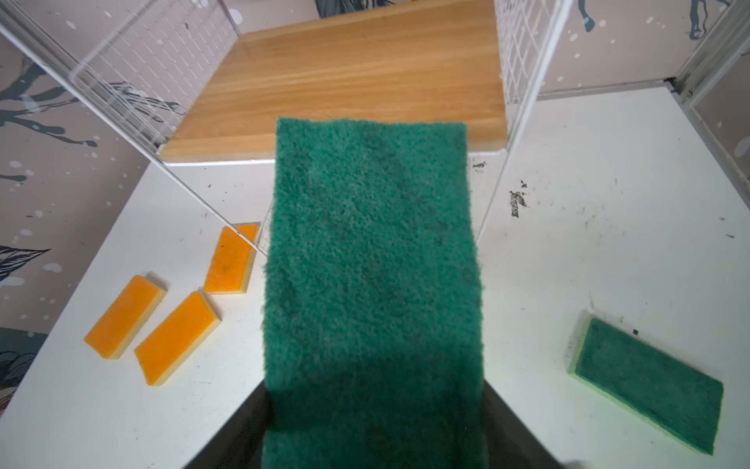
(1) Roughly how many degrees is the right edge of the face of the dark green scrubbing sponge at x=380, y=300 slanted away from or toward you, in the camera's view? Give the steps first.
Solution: Normal (right, down, forward): [0.05, -0.16, -0.99]
Result: 4° away from me
